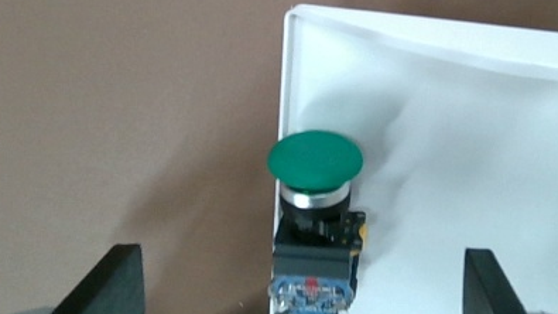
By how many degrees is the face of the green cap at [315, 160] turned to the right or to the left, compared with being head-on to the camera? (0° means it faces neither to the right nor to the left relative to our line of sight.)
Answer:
0 degrees
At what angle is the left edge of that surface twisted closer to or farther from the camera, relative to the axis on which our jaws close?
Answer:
Closer to the camera by 3 degrees
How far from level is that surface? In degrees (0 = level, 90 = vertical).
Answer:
55 degrees
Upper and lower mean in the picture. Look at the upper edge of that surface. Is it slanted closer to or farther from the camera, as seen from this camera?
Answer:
Farther from the camera
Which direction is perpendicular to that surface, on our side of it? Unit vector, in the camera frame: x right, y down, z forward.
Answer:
[-0.05, -0.43, -0.90]
